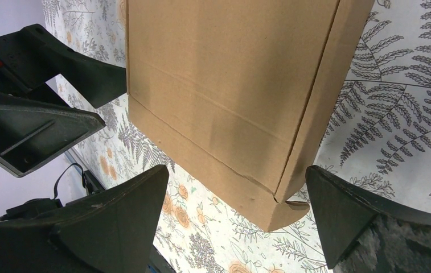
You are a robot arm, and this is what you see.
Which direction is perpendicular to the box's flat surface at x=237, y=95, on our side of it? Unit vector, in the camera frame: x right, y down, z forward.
x=-0.73, y=0.21, z=-0.65
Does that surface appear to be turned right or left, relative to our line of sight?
Left.
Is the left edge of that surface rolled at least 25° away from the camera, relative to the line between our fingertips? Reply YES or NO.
YES
